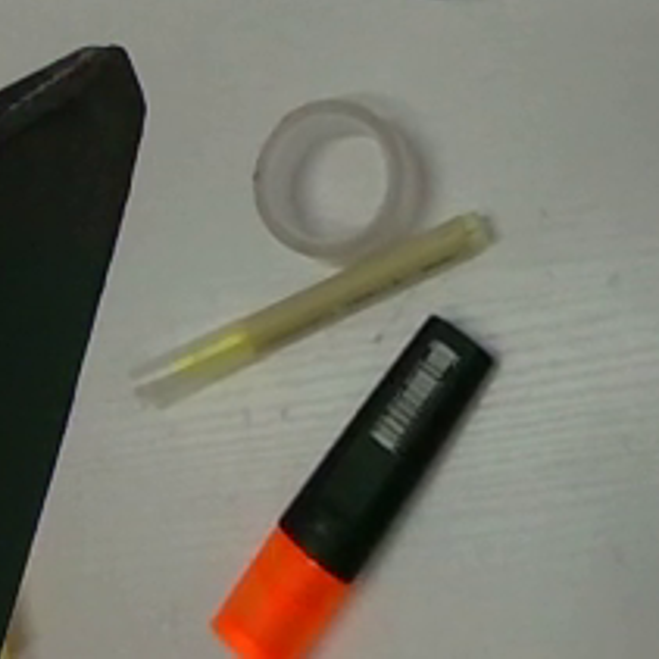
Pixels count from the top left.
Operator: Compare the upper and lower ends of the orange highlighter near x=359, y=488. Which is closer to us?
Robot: Upper.
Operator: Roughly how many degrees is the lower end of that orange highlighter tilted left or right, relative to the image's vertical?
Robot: Left by 35 deg.
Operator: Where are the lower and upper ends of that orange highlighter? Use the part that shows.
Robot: x=239, y=656 and x=466, y=336
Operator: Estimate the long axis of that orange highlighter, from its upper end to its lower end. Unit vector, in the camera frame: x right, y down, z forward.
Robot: [-0.60, 0.79, 0.08]
